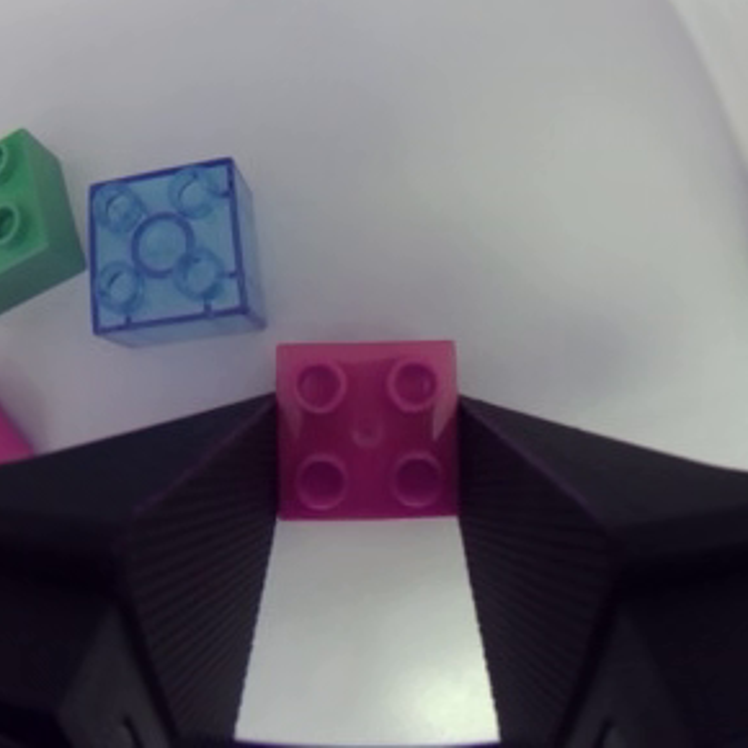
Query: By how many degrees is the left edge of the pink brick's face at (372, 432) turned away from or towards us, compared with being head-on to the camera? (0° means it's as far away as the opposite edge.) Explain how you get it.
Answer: Normal (right, down, forward): x=-0.02, y=0.05, z=-1.00
Result: 2 deg away
